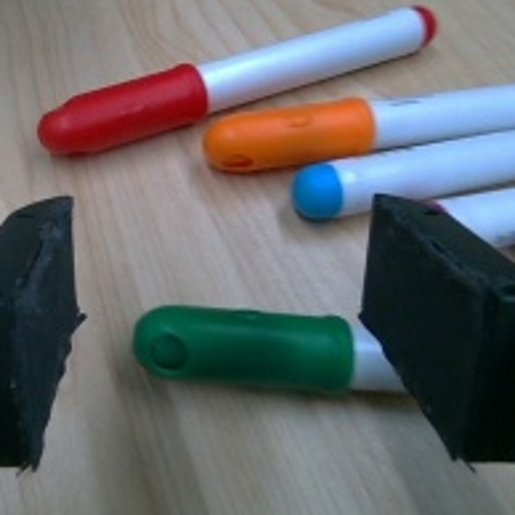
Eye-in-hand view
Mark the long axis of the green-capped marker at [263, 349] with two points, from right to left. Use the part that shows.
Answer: [402, 358] and [133, 340]
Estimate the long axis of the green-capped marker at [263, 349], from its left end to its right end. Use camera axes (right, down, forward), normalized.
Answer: (0.99, 0.06, 0.16)
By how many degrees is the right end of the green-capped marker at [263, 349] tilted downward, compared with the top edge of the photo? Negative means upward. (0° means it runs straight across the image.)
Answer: 4
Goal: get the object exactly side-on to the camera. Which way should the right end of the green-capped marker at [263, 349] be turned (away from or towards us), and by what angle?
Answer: Turn it towards us by 11 deg.
